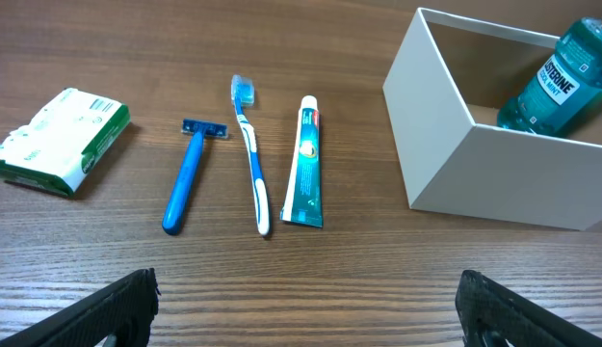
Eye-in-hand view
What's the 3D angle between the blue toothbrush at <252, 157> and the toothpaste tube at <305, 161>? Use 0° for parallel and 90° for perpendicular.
18°
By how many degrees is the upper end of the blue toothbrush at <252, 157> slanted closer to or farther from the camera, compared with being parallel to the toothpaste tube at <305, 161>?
farther by 8°
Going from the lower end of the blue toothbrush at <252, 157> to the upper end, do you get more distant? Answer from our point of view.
yep
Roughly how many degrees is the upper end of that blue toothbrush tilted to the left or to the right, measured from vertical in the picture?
left by 11°
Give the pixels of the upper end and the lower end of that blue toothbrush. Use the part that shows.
<236, 75> and <268, 235>
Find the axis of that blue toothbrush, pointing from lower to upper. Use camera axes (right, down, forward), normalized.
(-0.24, -0.77, 0.59)
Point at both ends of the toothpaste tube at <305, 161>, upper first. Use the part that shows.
<309, 96> and <302, 225>
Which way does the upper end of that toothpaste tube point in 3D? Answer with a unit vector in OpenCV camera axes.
(0.05, -0.85, 0.53)
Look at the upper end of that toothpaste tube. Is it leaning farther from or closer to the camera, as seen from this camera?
farther
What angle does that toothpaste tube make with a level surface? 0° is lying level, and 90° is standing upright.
8°
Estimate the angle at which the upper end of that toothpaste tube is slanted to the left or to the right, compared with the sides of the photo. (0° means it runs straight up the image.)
right by 3°
